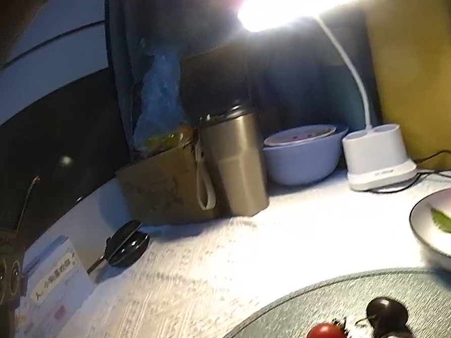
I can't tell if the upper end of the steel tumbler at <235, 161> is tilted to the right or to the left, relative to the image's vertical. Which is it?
left
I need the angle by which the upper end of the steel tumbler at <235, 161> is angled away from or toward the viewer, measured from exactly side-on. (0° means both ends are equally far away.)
15° toward
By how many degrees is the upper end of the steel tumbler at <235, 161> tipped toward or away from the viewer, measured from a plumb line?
6° toward
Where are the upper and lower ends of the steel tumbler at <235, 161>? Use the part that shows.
<223, 106> and <250, 216>
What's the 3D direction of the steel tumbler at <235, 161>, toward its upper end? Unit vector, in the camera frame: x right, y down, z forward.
[-0.30, -0.92, -0.26]
